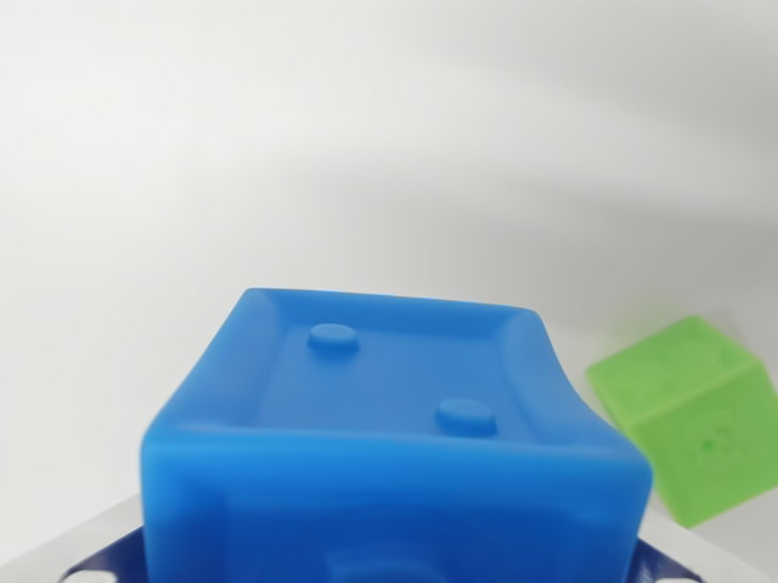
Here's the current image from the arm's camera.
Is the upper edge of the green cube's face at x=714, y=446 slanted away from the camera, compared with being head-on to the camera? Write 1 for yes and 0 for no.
0
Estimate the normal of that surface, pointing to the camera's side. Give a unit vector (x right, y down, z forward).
x=-0.05, y=0.29, z=-0.96
